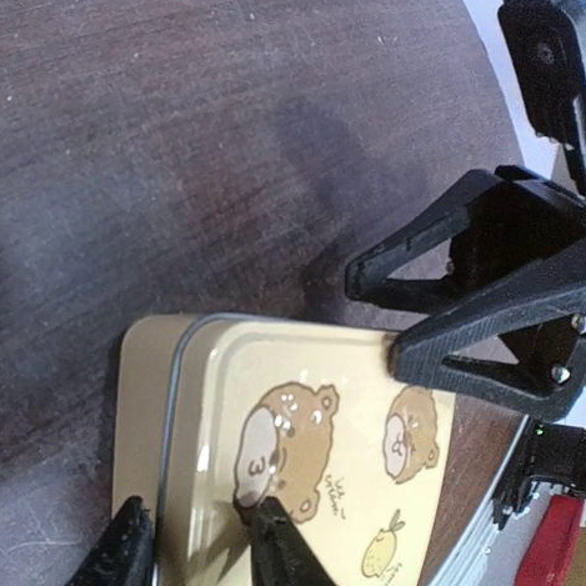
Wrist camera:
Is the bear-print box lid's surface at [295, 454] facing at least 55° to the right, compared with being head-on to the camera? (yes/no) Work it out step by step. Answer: Normal (right, down, forward): [0.69, -0.02, -0.72]
Result: No.
